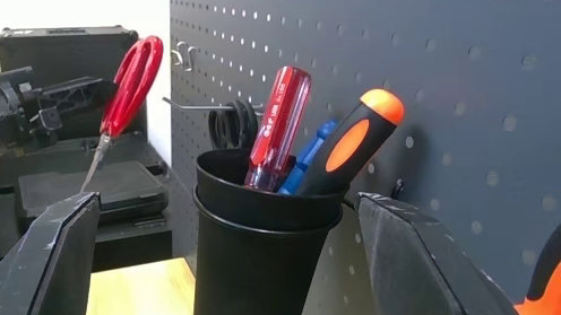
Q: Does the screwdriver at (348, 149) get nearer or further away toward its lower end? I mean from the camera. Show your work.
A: Ends: lower (303, 198); upper (396, 97)
Axis, upper to lower (right, down, forward): x=-0.60, y=0.73, z=0.32
Result: Further away
